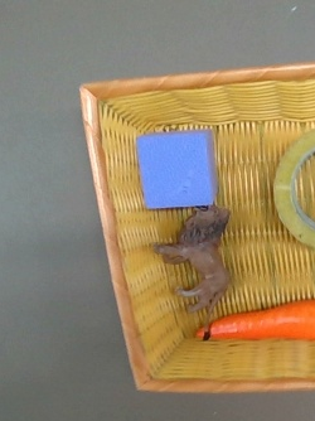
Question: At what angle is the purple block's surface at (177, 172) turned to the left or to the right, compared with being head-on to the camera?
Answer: To the left by 7°.

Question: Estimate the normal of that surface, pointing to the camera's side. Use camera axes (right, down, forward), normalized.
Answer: x=-0.16, y=0.19, z=-0.97

